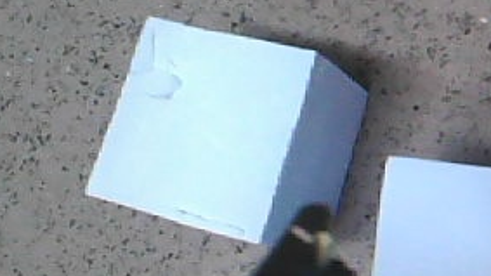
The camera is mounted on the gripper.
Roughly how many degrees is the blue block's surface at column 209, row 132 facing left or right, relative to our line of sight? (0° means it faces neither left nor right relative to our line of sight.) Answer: 25 degrees left
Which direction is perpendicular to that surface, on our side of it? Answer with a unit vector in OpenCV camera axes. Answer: (-0.38, -0.15, -0.91)
